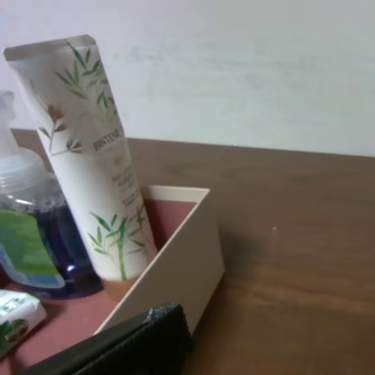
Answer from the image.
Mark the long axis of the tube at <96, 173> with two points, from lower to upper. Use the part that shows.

<139, 291> and <44, 35>

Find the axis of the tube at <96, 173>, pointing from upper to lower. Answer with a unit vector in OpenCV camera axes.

(0.20, 0.91, 0.37)

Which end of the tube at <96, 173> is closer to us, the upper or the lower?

Upper

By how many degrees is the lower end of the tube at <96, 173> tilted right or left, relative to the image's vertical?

21° right

